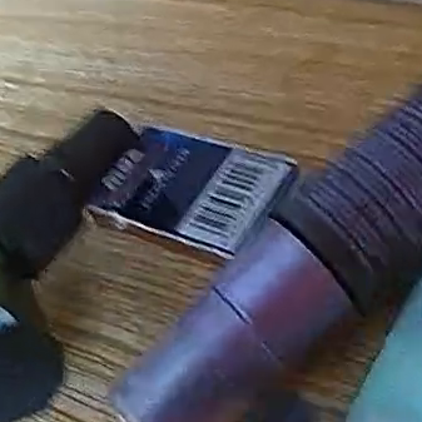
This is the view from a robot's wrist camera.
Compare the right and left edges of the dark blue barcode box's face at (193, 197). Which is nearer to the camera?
right

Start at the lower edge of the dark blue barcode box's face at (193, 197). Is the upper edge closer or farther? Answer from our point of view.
farther

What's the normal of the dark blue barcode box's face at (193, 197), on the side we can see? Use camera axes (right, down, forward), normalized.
[-0.35, -0.61, -0.71]

